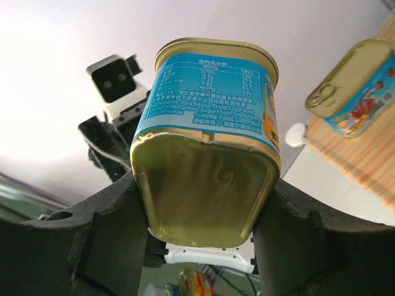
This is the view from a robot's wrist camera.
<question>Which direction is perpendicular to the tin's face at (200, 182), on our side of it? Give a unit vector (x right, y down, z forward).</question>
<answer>[-0.11, 0.69, -0.72]</answer>
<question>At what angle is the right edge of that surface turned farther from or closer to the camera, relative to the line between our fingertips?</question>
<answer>6 degrees closer to the camera</answer>
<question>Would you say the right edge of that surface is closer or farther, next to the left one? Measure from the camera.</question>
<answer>closer</answer>
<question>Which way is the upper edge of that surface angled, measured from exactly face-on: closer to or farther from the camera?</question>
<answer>closer to the camera</answer>
